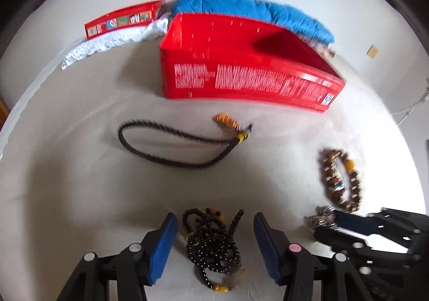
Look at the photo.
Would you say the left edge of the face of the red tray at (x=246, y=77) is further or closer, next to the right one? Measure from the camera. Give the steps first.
Normal (right, down, forward): (0.09, 0.84, -0.54)
Result: Closer
